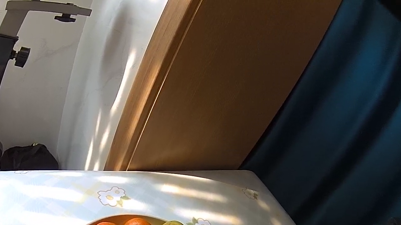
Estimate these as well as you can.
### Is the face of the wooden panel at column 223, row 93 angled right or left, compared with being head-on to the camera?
Right

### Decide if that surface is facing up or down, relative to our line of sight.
Down

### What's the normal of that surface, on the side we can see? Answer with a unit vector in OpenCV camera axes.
(0.52, 0.51, -0.68)

